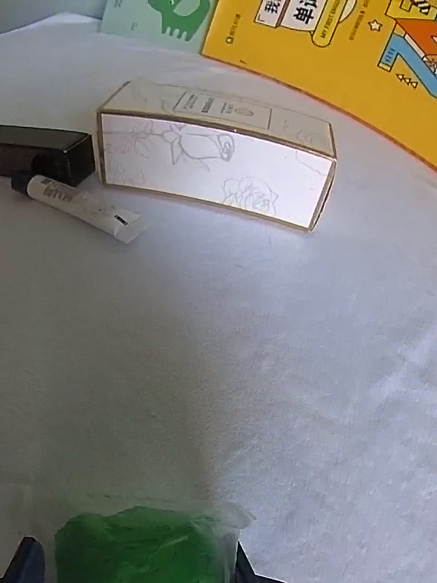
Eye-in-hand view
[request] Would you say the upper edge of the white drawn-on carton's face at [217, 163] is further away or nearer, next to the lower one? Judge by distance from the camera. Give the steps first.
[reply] Normal (right, down, forward): [-0.18, 0.69, -0.70]
Result: Nearer
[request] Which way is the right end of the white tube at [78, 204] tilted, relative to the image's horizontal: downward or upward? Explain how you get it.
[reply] Ends: right [141, 235]; left [13, 177]
Result: Down
